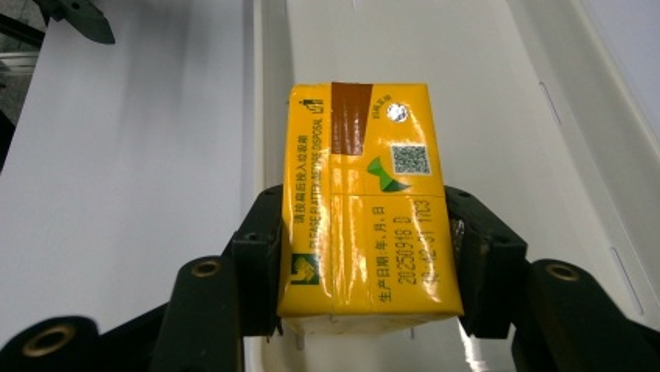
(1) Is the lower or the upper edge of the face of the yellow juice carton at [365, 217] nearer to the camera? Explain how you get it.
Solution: Normal (right, down, forward): (0.00, -0.41, -0.91)
Result: lower
